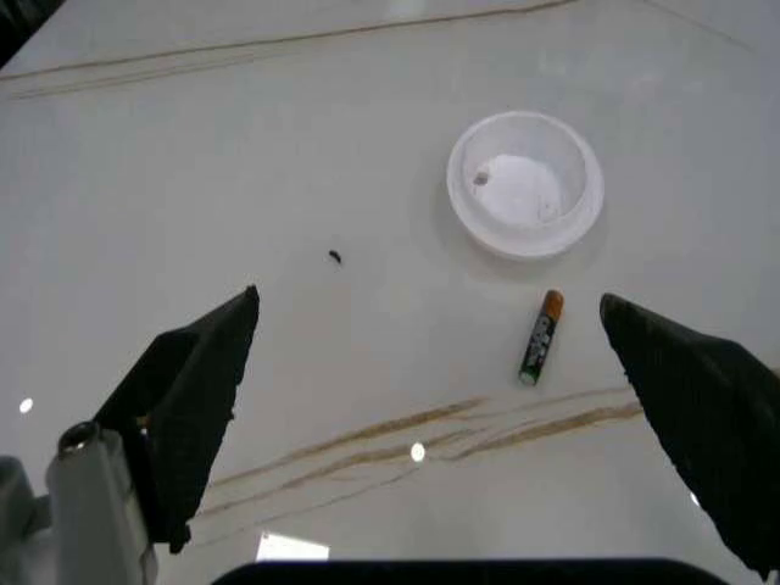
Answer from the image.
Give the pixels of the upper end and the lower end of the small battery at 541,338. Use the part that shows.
557,291 and 525,385
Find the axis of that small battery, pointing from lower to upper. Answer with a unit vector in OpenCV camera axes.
(0.51, -0.77, 0.37)
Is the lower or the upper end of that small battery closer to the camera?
lower
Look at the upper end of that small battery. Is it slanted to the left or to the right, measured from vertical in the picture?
right
